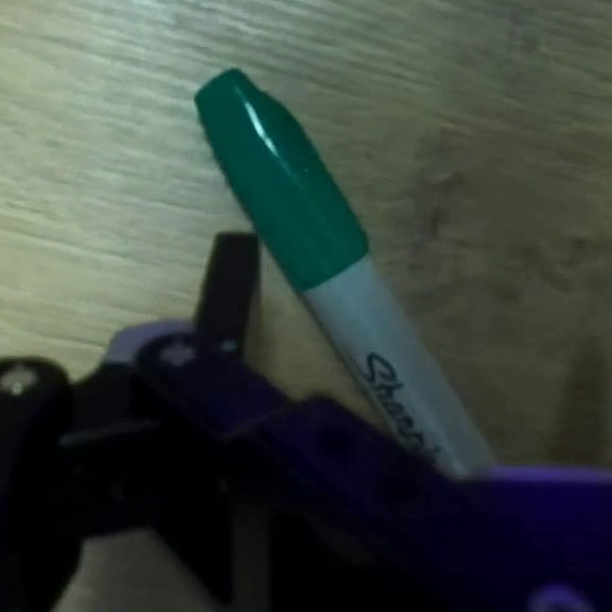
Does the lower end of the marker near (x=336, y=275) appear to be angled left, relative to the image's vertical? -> No.
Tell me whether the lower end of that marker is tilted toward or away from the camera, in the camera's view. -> Away from the camera.
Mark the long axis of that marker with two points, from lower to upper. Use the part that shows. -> (x=465, y=482) and (x=213, y=78)
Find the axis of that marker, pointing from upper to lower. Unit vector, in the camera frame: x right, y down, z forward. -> x=0.53, y=0.83, z=0.16
